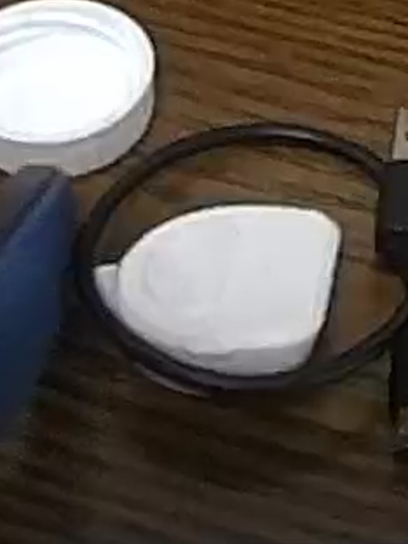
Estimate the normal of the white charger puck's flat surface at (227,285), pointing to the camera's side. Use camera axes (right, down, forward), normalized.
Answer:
x=-0.15, y=-0.65, z=-0.75
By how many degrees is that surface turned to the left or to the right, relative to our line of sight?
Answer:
left by 10 deg
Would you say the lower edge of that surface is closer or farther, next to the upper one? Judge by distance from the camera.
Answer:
closer
